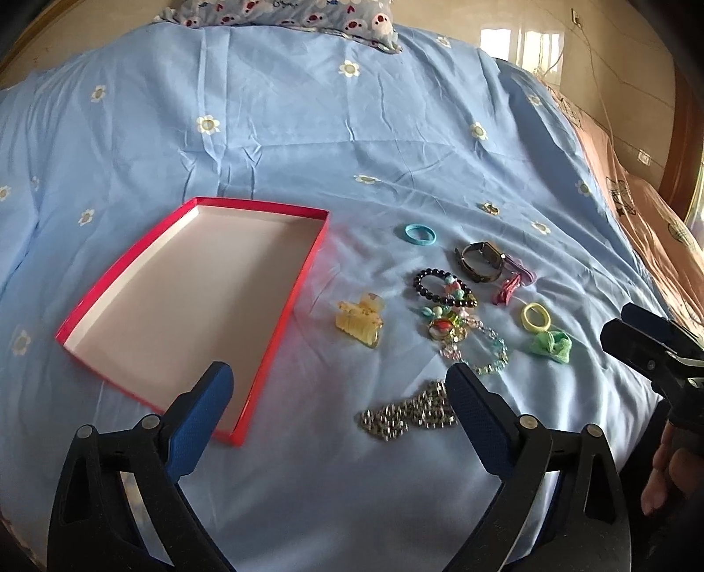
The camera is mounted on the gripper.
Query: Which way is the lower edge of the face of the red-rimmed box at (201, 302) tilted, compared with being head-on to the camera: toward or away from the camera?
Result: Toward the camera.
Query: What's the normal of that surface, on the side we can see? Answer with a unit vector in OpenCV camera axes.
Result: (0.11, -0.74, -0.67)
